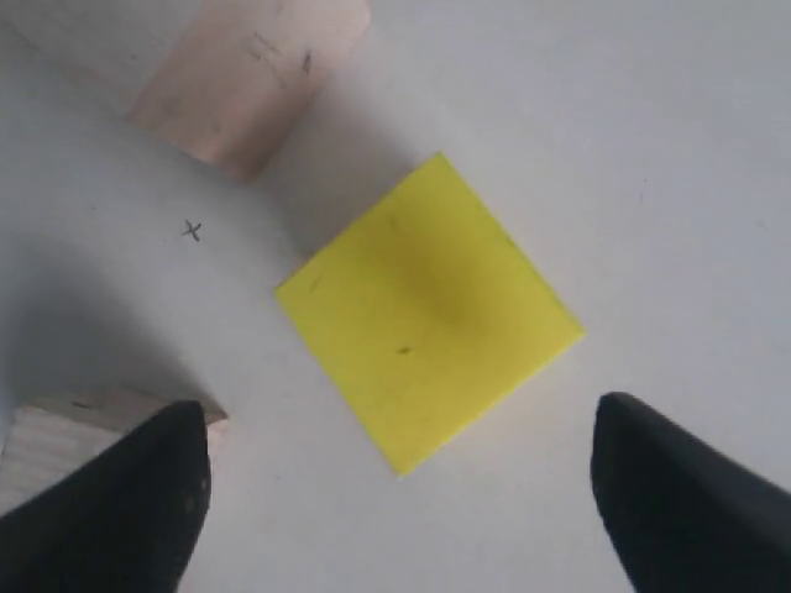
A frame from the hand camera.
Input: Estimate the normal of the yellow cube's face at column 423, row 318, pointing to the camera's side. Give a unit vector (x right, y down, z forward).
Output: [-0.20, -0.06, -0.98]
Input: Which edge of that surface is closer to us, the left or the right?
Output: right
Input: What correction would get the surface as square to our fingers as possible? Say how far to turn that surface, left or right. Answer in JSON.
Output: {"turn": "right", "degrees": 14}
